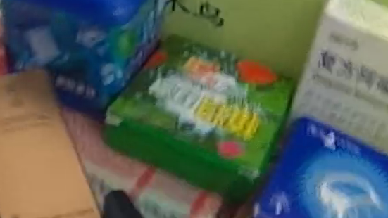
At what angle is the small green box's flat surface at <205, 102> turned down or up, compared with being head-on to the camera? up by 50°
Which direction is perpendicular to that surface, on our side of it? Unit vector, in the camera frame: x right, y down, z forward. [0.17, -0.74, -0.65]
